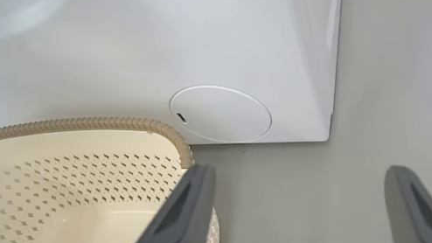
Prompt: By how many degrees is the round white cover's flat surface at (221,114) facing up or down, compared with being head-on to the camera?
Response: 57° down.

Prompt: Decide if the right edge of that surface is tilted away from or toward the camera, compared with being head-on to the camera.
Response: Toward the camera.

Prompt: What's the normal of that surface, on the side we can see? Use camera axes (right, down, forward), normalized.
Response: [-0.20, 0.83, -0.52]

